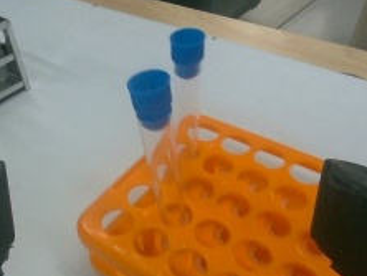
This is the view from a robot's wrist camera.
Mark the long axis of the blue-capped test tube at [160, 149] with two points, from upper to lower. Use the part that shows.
[146, 71] and [173, 226]
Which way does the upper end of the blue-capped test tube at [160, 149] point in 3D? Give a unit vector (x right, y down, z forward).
x=-0.06, y=-0.62, z=-0.78
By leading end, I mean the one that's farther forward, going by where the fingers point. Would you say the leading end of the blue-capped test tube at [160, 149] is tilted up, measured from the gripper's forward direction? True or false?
False.
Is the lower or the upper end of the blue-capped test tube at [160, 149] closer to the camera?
Upper.
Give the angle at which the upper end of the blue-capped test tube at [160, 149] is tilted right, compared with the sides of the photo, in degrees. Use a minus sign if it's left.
-10
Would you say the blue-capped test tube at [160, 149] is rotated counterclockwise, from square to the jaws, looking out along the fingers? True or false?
True.
